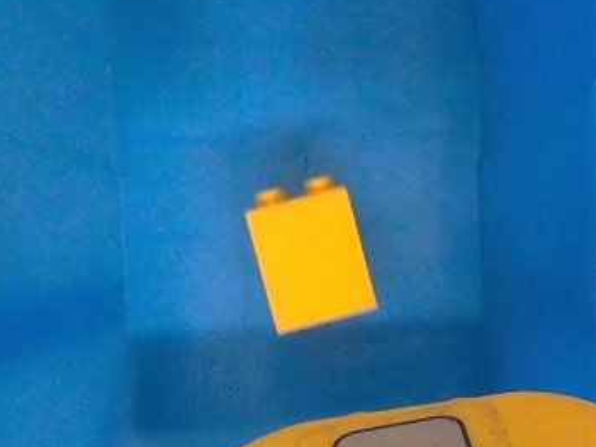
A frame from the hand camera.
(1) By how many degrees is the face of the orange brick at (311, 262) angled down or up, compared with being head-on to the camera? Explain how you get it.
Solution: Normal (right, down, forward): x=-0.12, y=-0.05, z=-0.99
Result: 0°.
